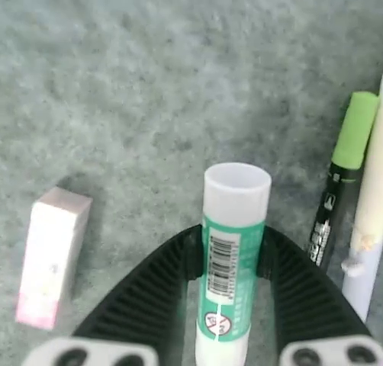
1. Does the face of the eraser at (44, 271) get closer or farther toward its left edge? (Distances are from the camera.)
Farther.
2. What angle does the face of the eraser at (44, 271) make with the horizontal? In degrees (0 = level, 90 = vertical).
2 degrees.
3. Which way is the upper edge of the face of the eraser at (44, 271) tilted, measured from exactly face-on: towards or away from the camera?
Towards.
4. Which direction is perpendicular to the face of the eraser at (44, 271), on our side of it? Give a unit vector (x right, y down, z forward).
(-0.13, 0.36, -0.92)
